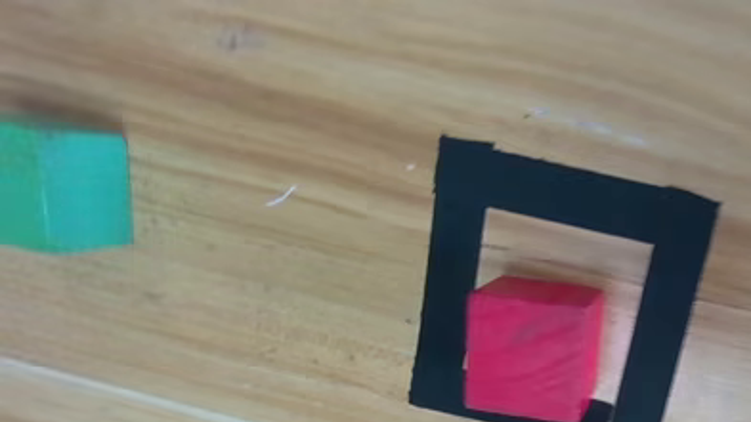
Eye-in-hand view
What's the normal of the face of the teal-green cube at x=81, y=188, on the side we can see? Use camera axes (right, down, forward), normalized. (0.91, 0.15, -0.39)
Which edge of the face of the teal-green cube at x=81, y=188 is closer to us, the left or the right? Left.
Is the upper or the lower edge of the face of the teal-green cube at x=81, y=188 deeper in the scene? Lower.
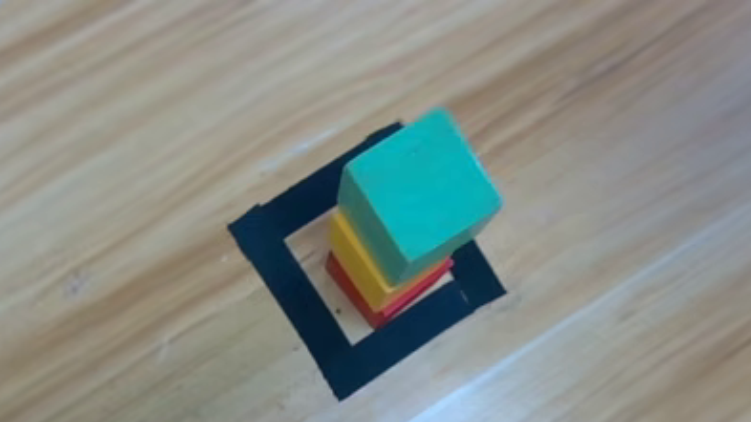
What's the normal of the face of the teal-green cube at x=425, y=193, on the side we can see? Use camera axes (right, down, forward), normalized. (0.13, -0.28, -0.95)
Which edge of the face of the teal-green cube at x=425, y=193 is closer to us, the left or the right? Left.
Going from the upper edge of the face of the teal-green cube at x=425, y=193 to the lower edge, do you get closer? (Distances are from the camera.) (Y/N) Y
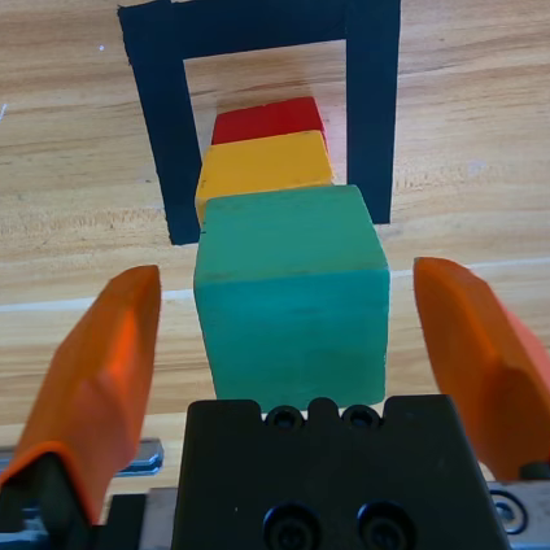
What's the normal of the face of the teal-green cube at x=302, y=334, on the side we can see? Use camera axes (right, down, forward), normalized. (0.06, 0.48, -0.87)
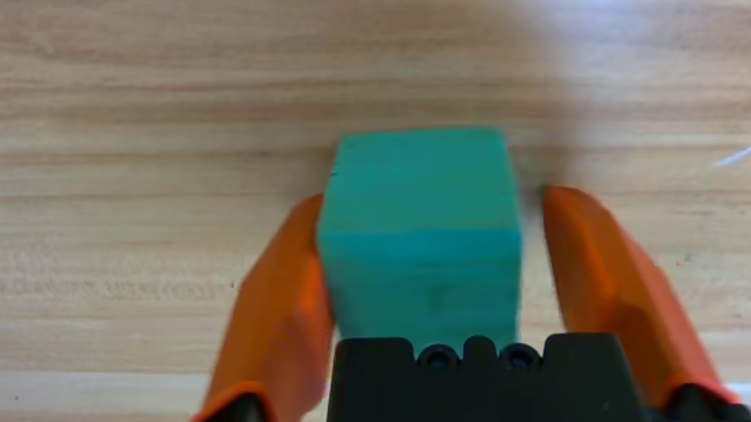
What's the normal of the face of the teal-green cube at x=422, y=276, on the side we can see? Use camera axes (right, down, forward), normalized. (-0.09, 0.59, -0.81)
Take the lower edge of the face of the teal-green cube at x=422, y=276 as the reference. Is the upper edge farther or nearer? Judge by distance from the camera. Nearer.
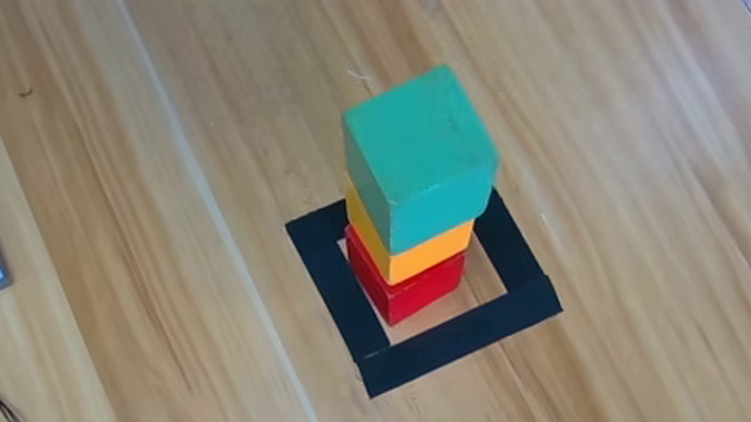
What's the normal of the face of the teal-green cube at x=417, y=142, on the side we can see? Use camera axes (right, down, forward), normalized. (-0.04, -0.45, -0.89)
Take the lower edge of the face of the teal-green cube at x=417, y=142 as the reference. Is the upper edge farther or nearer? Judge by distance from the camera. Farther.
